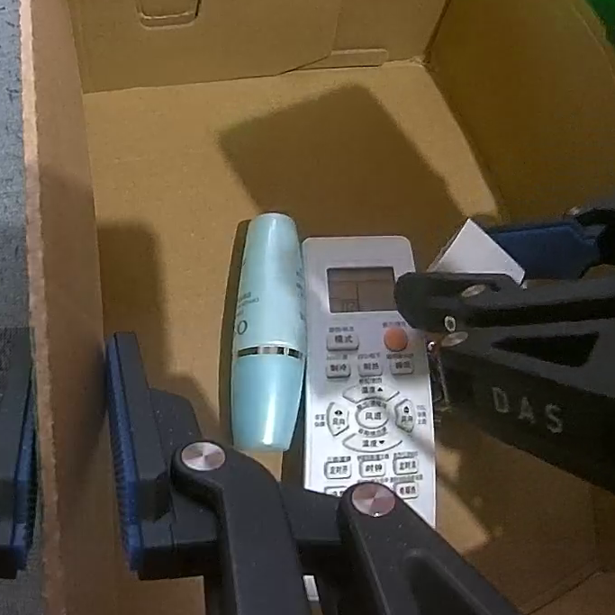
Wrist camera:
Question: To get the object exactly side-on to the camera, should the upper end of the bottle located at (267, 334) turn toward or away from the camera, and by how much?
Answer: turn it 21 degrees toward the camera

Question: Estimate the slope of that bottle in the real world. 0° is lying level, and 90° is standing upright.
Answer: 2 degrees

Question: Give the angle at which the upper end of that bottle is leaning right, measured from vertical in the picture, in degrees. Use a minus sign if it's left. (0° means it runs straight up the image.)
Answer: 1

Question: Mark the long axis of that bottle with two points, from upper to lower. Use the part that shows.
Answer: (267, 213) and (260, 454)

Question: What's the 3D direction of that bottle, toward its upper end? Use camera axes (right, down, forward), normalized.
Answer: (-0.03, -0.92, 0.39)

